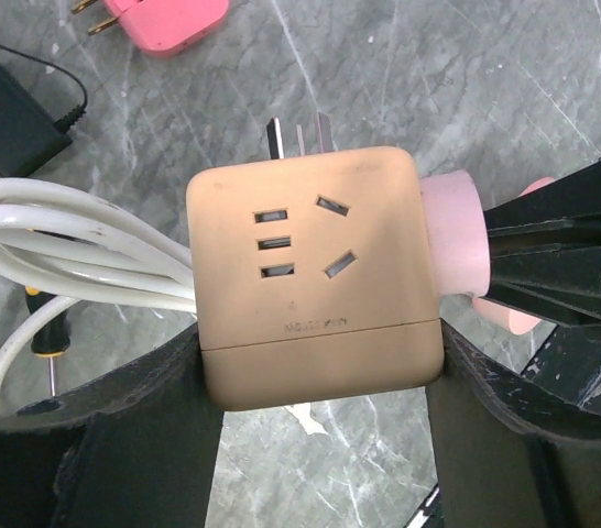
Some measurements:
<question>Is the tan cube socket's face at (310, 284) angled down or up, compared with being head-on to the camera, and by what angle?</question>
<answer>3° up</answer>
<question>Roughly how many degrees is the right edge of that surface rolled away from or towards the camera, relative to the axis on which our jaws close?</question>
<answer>1° away from the camera</answer>
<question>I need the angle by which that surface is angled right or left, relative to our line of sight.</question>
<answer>4° left</answer>
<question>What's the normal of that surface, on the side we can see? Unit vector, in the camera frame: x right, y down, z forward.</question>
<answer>x=-0.08, y=-0.10, z=-0.99</answer>
